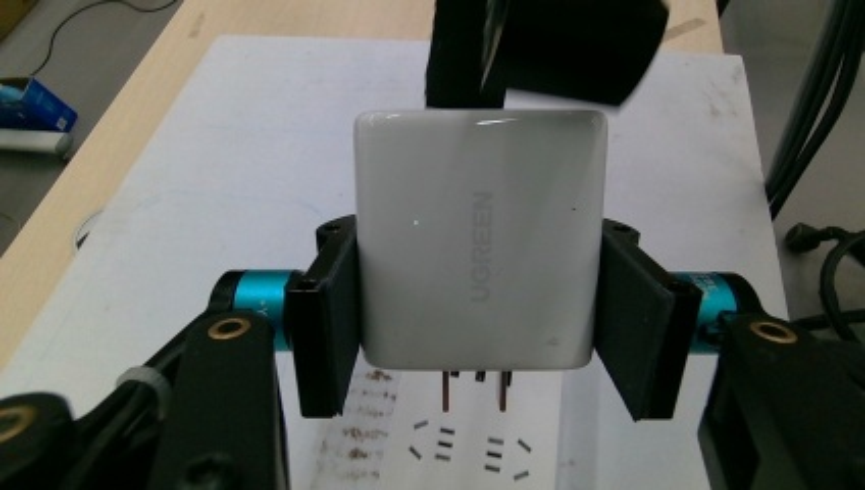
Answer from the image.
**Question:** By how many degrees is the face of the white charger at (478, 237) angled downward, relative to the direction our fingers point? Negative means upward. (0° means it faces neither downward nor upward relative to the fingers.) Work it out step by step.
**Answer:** Normal (right, down, forward): (-0.03, 0.22, -0.97)
Fingers: (0.00, -0.30, 0.95)
Result: -5

